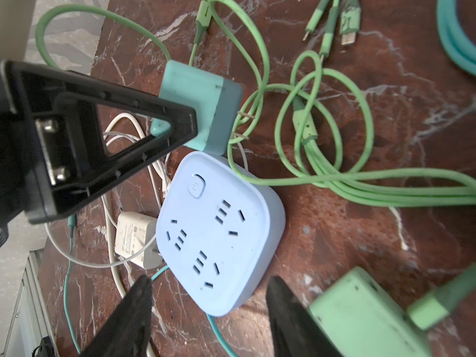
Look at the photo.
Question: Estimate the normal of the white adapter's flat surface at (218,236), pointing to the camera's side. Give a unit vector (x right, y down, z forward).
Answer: (-0.52, -0.05, -0.85)

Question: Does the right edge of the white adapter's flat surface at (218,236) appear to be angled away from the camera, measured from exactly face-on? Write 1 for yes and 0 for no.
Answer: 0

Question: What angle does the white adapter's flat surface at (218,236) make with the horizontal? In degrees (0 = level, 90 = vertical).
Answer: 1 deg

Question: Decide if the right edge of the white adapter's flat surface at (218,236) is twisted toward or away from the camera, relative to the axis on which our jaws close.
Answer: toward

